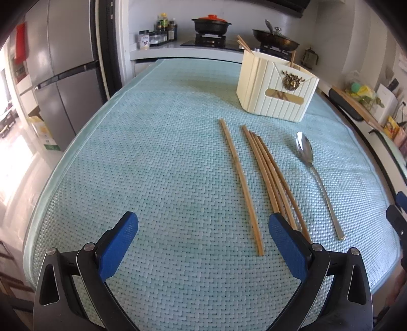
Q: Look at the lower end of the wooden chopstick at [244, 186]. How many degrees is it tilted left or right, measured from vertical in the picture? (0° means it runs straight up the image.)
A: Right by 16°.
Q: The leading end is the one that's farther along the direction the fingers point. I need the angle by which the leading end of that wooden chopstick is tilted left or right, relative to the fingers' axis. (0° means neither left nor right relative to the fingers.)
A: Left by 7°.
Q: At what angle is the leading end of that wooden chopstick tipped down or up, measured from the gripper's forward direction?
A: Up by 35°.
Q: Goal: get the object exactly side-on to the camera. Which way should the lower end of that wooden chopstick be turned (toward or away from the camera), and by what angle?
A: Turn it away from the camera by 37°.
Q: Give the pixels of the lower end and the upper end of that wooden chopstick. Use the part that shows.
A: [262, 255] and [221, 118]
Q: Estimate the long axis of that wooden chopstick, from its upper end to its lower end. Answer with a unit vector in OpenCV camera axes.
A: [0.11, 0.76, -0.64]
